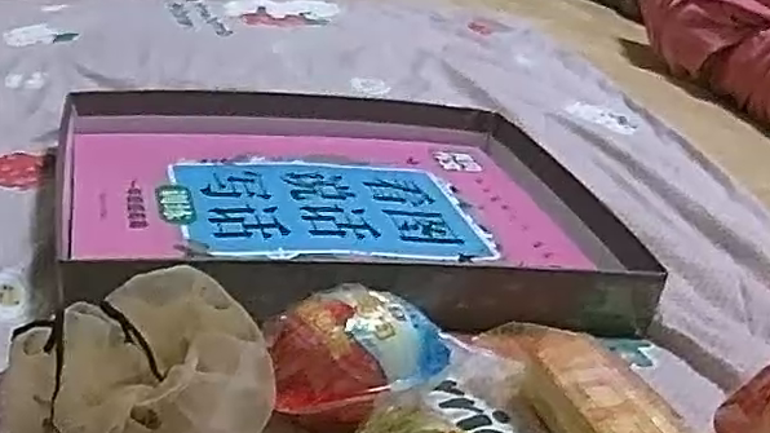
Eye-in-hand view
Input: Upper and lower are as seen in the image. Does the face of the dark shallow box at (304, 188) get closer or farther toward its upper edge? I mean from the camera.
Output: farther
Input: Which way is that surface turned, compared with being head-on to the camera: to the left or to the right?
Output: right
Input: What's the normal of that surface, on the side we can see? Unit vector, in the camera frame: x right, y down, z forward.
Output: (0.18, -0.89, -0.43)
